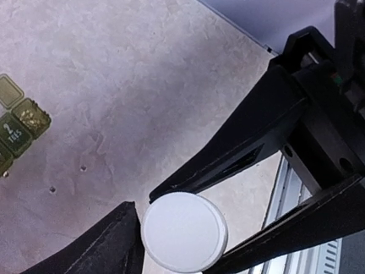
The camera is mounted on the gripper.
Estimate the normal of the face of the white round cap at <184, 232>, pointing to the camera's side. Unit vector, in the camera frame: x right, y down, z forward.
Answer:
(-0.11, -0.36, -0.92)
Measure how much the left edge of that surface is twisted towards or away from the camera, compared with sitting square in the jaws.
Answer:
8 degrees towards
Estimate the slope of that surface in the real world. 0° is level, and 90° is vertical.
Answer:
29 degrees
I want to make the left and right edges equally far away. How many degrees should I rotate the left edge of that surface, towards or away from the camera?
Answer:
turn it 7 degrees towards the camera
